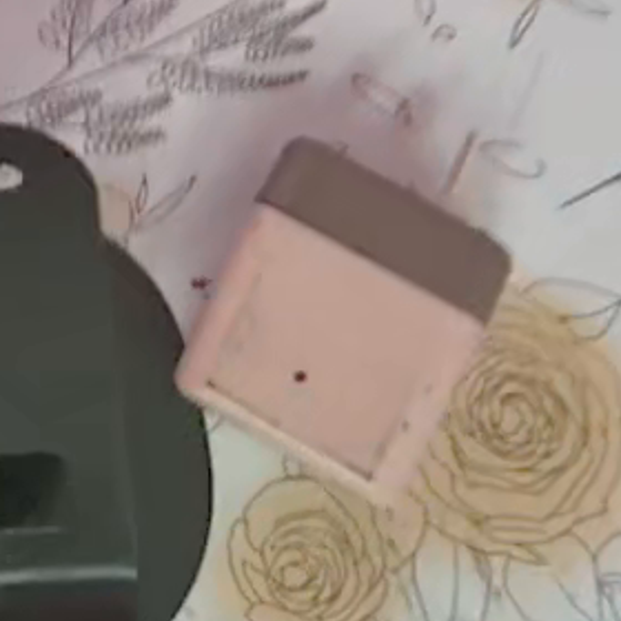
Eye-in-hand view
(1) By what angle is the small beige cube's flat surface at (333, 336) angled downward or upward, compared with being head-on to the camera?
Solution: 3 deg upward.
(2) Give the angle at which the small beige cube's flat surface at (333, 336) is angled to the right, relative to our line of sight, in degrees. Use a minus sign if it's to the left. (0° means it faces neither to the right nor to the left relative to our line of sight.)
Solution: 3
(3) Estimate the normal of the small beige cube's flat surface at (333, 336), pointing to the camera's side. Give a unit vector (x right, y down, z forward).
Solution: x=0.04, y=-0.07, z=-1.00
